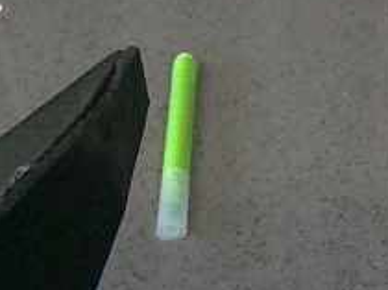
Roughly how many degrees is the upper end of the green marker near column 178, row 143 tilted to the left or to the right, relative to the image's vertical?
4 deg right
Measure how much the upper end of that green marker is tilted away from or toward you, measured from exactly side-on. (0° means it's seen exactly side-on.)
41 deg away
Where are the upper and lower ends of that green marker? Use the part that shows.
column 185, row 54 and column 171, row 239
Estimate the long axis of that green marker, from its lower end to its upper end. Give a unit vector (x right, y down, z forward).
x=0.02, y=-0.76, z=0.65
